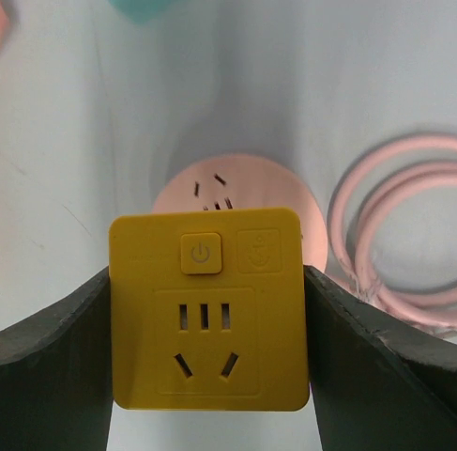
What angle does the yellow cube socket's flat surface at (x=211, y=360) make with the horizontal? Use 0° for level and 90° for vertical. 19 deg
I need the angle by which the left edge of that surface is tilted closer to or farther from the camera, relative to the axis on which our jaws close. farther from the camera by 6 deg
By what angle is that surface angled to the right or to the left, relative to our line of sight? to the left by 6 deg
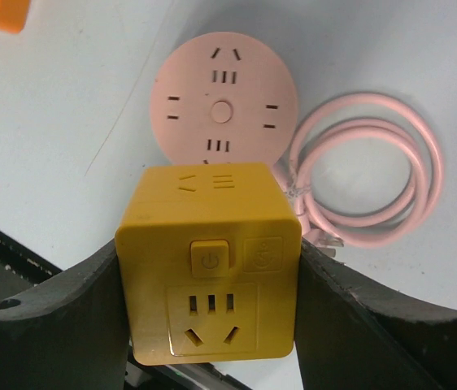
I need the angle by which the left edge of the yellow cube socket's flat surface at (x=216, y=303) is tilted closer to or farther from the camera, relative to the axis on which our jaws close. closer to the camera by 3 deg
